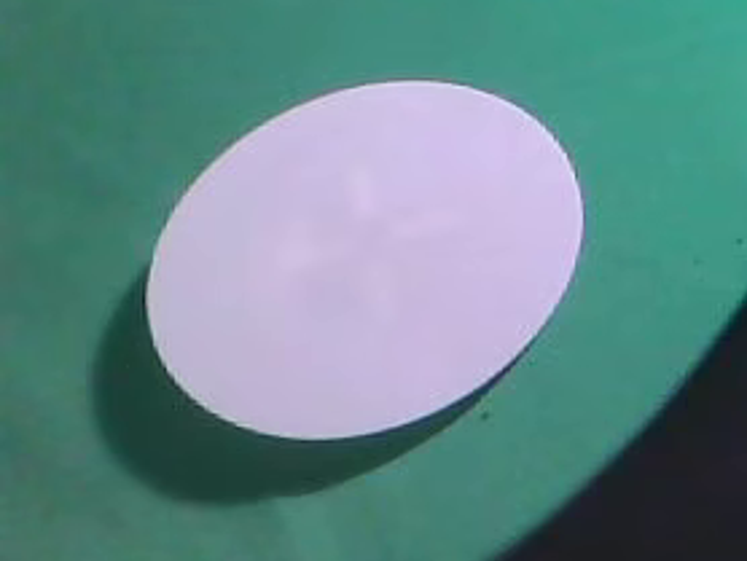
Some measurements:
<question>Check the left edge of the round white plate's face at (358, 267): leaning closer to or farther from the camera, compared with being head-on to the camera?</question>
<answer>Farther from the camera.</answer>
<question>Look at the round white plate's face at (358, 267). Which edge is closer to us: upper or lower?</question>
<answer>The lower edge.</answer>
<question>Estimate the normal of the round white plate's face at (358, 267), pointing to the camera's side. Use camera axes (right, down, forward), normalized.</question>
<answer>[-0.25, -0.52, -0.81]</answer>
